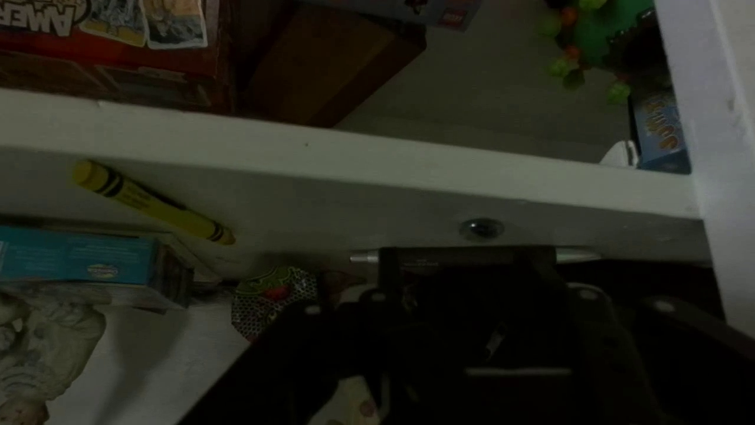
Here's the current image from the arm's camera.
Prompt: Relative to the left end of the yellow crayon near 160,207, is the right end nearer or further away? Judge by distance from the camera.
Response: further away

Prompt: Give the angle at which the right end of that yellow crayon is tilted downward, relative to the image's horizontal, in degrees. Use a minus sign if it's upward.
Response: 25

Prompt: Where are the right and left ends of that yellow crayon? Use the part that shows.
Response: 234,242 and 74,167

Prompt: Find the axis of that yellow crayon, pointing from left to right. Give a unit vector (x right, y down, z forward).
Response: x=0.25, y=0.32, z=0.91

